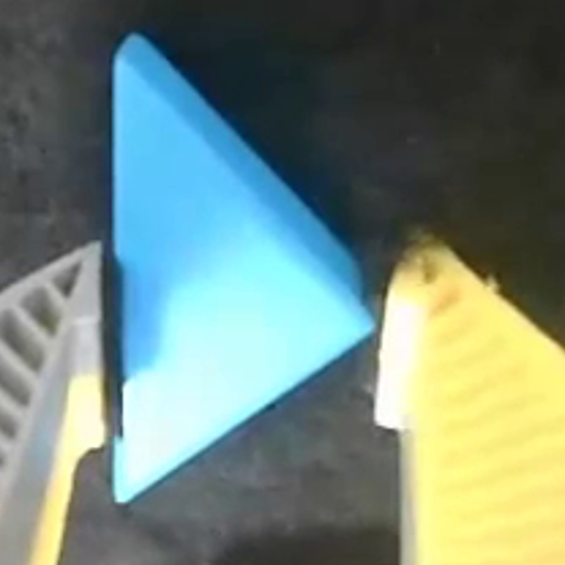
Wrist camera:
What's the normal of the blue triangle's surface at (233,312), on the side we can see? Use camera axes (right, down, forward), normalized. x=0.05, y=0.20, z=-0.98
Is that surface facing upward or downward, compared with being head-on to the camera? downward
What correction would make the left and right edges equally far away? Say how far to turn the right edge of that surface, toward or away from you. turn it 1 deg toward me
